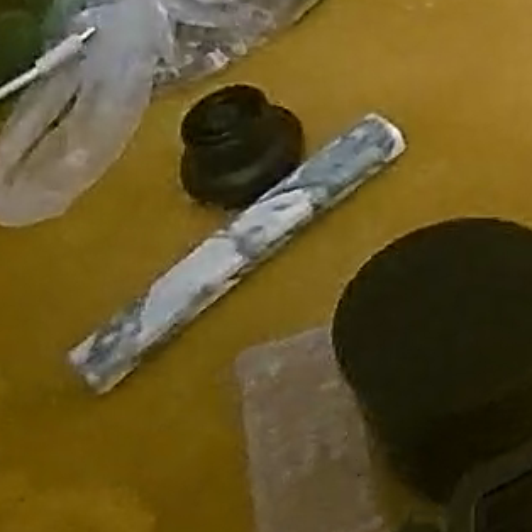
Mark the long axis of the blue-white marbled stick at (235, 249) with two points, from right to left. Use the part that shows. (393, 122) and (82, 379)
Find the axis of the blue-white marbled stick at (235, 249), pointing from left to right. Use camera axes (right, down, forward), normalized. x=0.76, y=-0.62, z=0.18
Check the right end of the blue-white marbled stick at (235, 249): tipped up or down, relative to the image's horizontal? Up.
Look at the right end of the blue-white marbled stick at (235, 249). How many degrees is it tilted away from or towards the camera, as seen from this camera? Away from the camera by 10 degrees.
